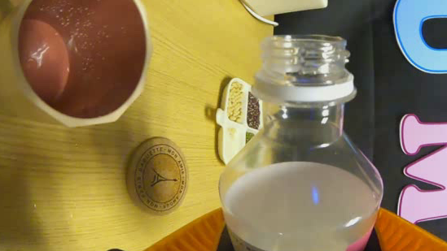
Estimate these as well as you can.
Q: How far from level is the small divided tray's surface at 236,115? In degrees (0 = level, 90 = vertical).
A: 12°.
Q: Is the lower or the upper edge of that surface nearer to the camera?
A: Lower.
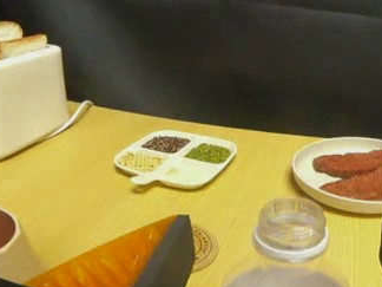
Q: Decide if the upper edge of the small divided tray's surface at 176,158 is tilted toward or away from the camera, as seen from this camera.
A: Away.
